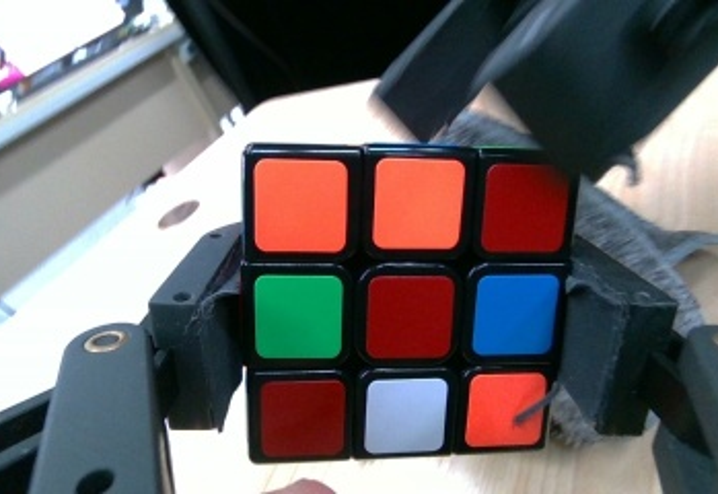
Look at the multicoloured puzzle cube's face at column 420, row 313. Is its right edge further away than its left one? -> yes
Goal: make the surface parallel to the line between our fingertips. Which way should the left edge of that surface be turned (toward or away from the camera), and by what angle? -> turn it 2 deg away from the camera
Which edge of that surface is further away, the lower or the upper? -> lower
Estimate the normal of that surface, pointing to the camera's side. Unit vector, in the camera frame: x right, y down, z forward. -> (0.07, 0.17, -0.98)
